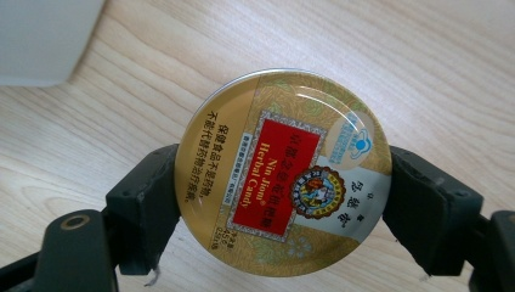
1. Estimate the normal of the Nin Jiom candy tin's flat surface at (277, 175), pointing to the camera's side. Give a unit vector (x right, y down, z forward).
(0.00, 0.21, -0.98)
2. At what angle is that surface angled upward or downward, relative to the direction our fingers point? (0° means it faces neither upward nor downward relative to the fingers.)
6° upward
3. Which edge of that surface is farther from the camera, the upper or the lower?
the lower edge
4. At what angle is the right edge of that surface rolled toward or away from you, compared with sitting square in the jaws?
1° toward me
